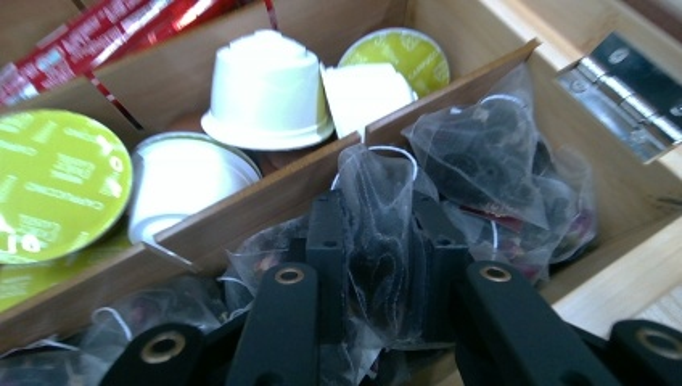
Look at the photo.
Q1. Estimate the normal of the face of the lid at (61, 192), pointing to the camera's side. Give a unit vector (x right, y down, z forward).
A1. x=0.28, y=-0.33, z=-0.90

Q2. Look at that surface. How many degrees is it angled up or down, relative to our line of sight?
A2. 21 degrees up

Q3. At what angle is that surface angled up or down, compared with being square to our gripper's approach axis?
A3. 37 degrees up

